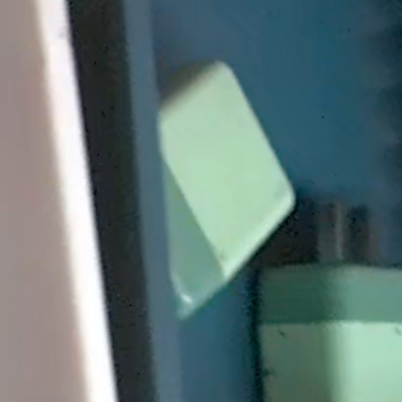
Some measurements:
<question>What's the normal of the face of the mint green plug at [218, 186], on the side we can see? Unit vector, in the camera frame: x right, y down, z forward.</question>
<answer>(0.71, -0.15, -0.68)</answer>
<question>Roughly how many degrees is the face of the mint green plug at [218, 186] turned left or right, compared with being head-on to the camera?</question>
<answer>Right by 47°.</answer>
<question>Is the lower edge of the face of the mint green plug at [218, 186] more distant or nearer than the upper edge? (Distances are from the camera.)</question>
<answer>Nearer.</answer>
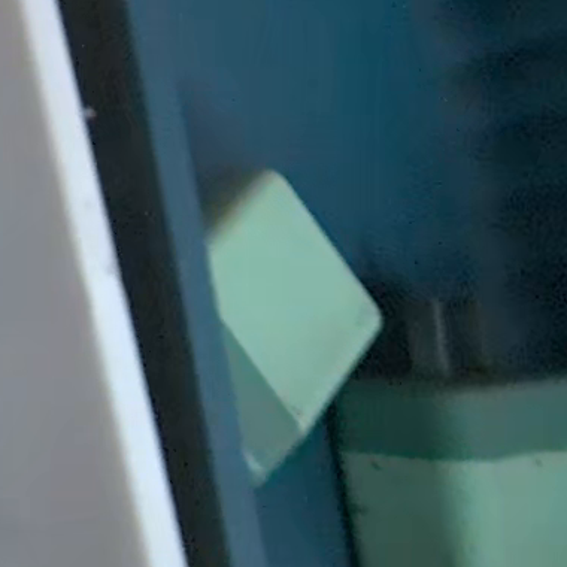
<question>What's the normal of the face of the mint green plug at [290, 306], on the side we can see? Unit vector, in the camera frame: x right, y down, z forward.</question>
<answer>(0.76, -0.10, -0.64)</answer>
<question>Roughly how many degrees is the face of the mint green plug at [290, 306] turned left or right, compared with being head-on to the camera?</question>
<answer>Right by 50°.</answer>
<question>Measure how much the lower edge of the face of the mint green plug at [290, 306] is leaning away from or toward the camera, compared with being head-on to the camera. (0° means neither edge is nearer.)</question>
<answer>Toward by 7°.</answer>
